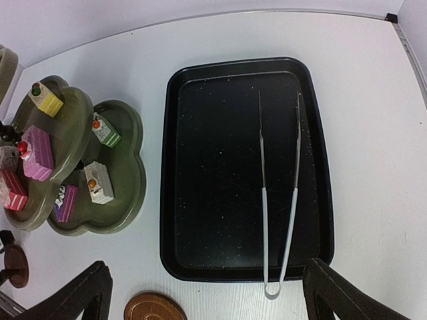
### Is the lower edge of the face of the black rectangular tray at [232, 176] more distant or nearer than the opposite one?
nearer

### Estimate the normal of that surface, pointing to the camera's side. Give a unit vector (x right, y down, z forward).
(-0.19, -0.27, -0.95)

